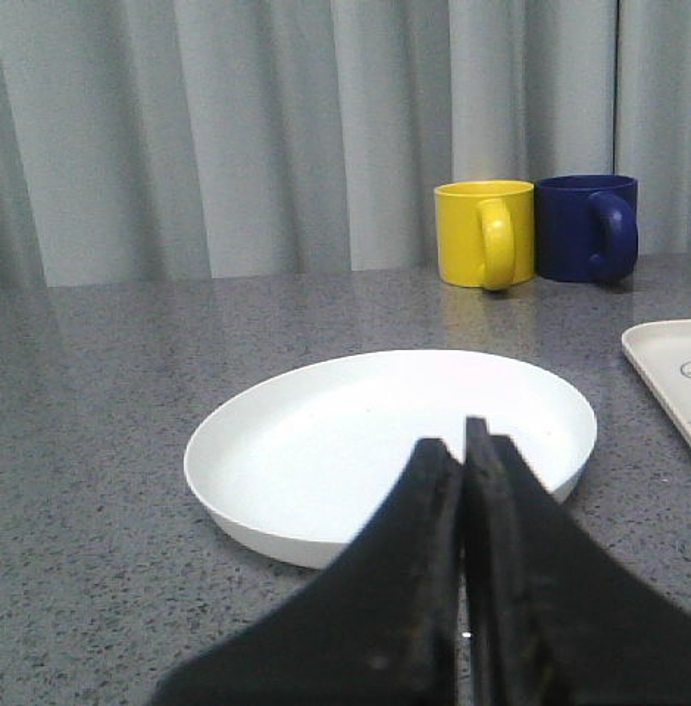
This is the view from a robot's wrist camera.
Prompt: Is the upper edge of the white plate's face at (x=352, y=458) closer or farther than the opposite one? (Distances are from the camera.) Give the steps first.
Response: Normal (right, down, forward): (-0.12, -0.93, -0.34)
Result: farther

